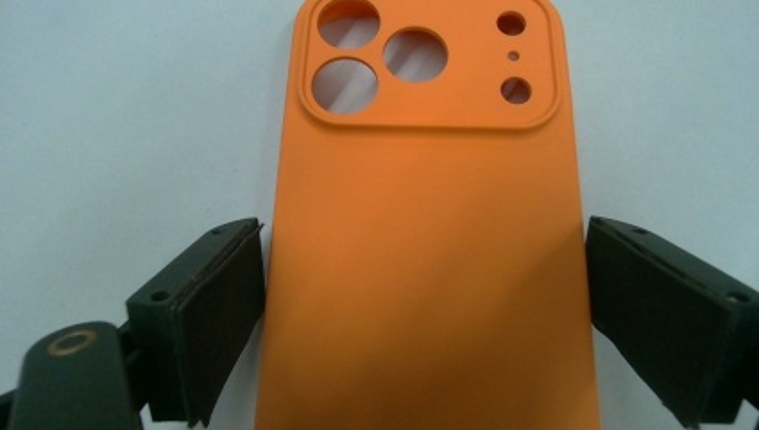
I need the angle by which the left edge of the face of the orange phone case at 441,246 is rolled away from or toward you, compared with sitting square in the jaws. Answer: 2° away from me
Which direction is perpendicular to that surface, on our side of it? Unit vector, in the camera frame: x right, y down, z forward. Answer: (-0.03, -0.22, -0.98)
